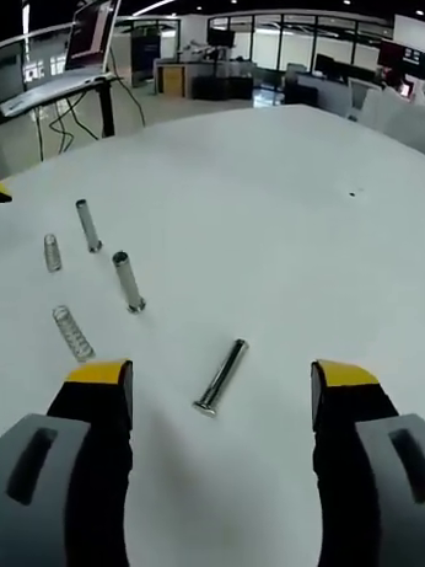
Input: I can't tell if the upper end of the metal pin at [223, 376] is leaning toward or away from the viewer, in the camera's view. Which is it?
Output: away
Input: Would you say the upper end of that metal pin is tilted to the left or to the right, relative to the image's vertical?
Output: right
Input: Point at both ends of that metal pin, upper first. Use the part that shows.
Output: [243, 340] and [202, 412]
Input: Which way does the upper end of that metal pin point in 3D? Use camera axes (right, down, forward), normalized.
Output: x=0.47, y=-0.65, z=0.60
